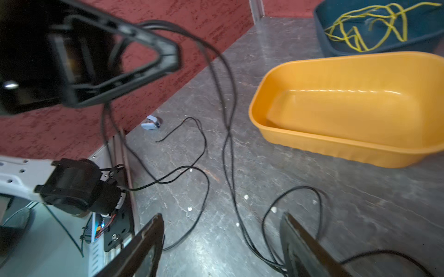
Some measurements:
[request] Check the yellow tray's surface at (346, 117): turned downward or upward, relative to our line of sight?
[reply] Upward.
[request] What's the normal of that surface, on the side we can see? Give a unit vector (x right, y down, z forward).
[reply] (-0.41, -0.53, -0.74)
